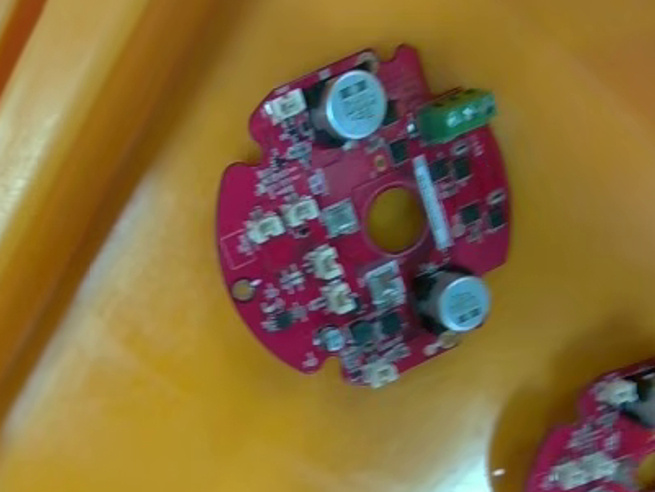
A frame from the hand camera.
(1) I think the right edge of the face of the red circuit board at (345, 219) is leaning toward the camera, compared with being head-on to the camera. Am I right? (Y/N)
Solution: N
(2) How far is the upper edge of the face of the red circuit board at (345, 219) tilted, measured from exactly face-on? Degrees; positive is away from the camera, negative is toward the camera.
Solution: -3
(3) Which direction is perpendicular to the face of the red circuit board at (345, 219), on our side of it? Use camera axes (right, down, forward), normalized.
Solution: x=0.31, y=0.09, z=-0.95
